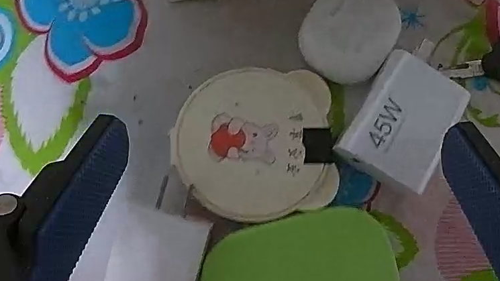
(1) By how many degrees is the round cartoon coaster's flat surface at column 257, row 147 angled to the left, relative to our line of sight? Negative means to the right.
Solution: 0
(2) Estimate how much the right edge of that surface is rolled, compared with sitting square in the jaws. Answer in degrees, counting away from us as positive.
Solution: 3
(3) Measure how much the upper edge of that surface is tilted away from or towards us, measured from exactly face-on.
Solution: 5 degrees away
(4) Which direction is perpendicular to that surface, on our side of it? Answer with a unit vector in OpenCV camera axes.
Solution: (-0.02, -0.10, -0.99)
